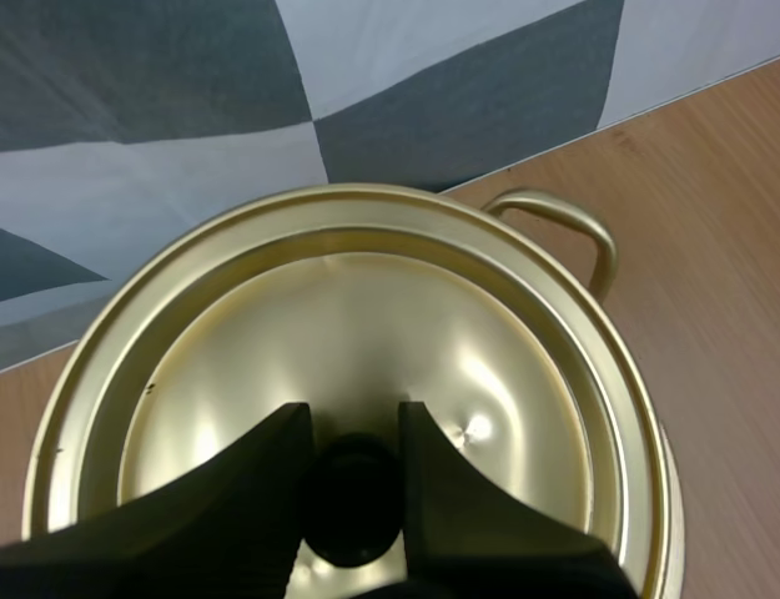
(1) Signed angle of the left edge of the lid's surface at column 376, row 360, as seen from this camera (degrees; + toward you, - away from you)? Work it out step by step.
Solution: Normal (right, down, forward): x=-0.01, y=-0.17, z=-0.99
Result: -2
